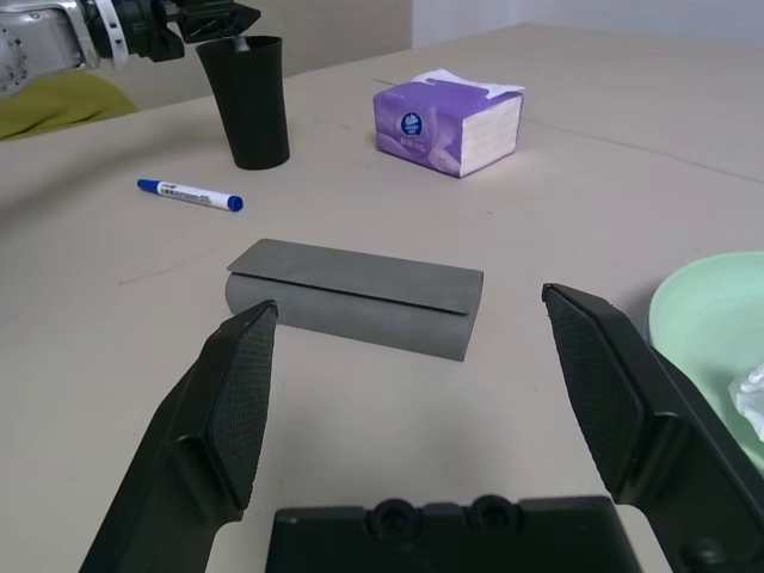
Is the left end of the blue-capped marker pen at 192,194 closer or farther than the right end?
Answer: Farther.
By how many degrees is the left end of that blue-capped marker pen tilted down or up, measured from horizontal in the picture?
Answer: Up by 12 deg.
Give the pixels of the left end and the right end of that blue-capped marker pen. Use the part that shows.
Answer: 137,183 and 243,205
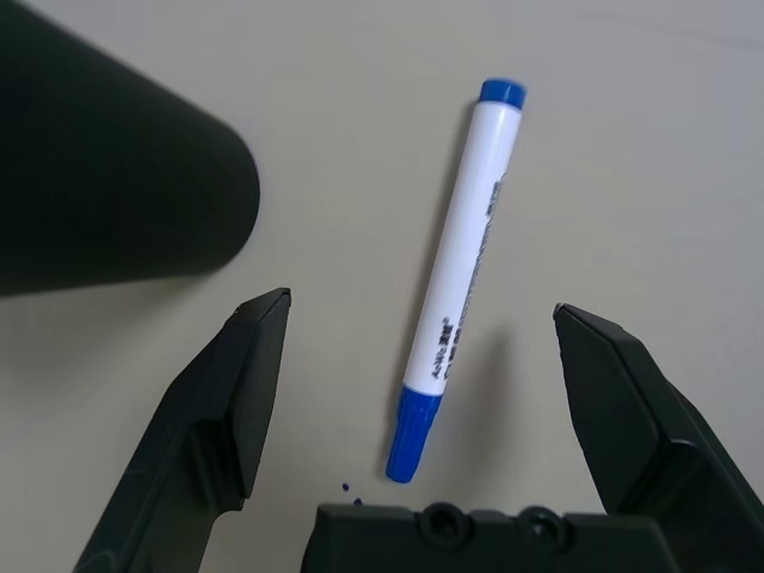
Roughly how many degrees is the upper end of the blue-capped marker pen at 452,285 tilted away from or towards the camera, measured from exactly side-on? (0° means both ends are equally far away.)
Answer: Towards the camera by 5 deg.
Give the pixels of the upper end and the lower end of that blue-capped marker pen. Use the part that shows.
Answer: 507,79 and 399,482
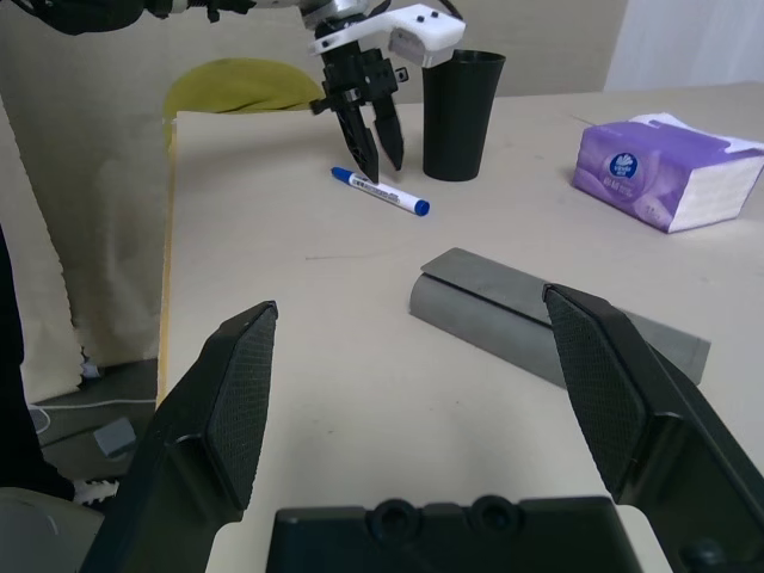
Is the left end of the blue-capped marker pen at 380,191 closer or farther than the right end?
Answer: Farther.
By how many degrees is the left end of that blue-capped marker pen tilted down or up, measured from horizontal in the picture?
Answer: Up by 23 deg.
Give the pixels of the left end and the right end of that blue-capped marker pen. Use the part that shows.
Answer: 331,170 and 428,211
